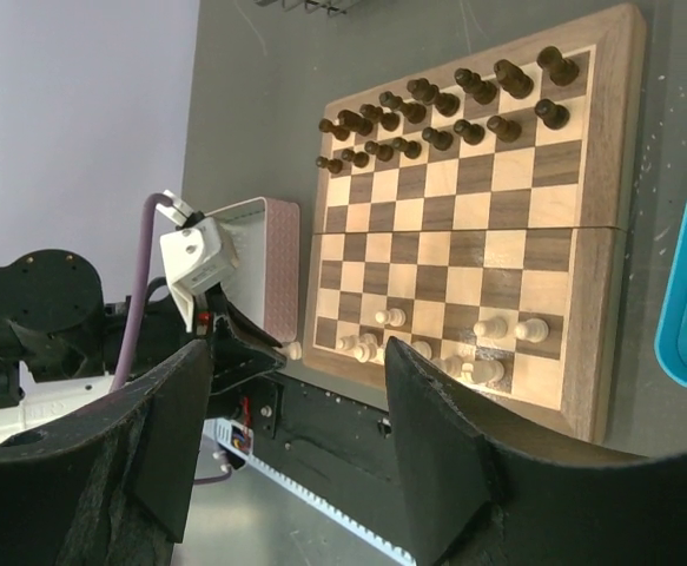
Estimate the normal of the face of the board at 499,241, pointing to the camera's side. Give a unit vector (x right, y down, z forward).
[-0.71, -0.07, -0.70]

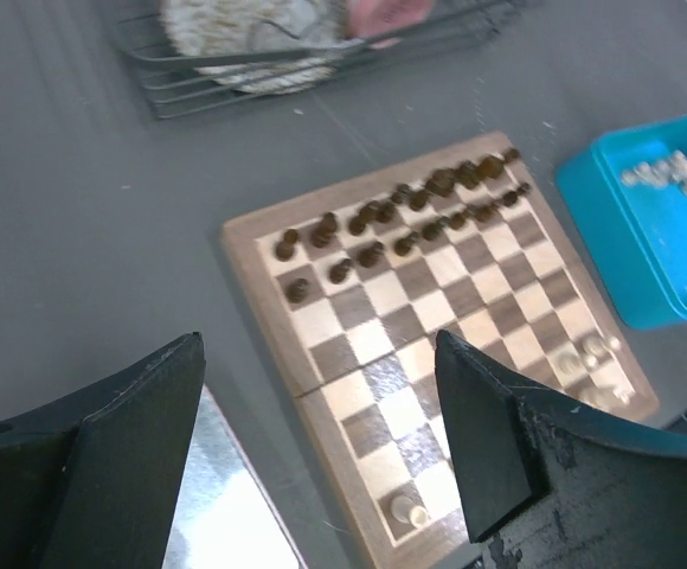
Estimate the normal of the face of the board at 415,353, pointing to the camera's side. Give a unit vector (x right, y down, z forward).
[0.28, -0.28, -0.92]

